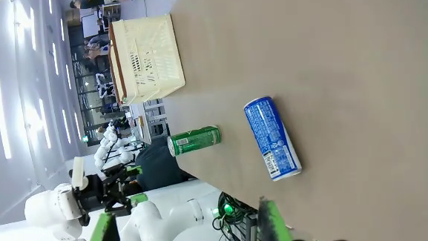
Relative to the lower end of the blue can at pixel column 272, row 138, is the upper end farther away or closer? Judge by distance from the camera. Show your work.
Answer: Ends: upper column 255, row 99; lower column 287, row 177
Axis, lower to upper (right, down, forward): x=-0.33, y=-0.89, z=0.32
Result: Farther away
